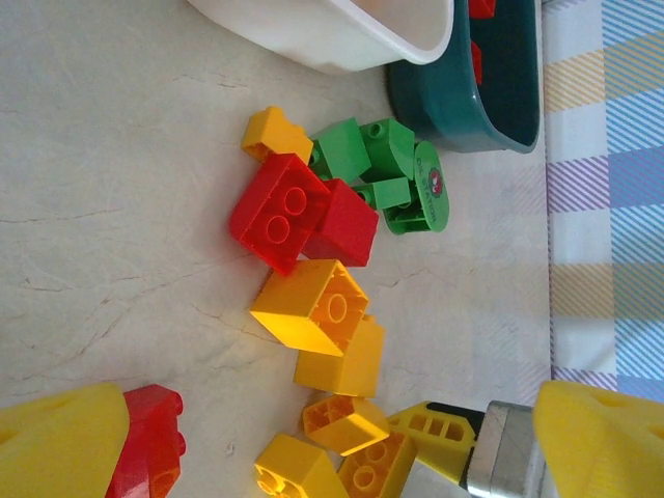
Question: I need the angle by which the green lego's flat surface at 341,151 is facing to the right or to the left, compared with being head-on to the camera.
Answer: 51° right.

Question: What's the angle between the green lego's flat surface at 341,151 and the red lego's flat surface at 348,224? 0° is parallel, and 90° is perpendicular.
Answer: 2°.

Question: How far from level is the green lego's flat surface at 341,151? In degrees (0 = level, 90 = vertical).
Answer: 2°.

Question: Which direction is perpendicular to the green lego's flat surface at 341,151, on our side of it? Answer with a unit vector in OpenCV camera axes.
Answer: [0.74, -0.05, -0.67]

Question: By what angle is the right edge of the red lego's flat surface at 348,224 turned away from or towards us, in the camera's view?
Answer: 51° away.

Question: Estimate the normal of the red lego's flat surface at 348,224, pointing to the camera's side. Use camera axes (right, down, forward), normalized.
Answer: [0.76, -0.02, -0.65]

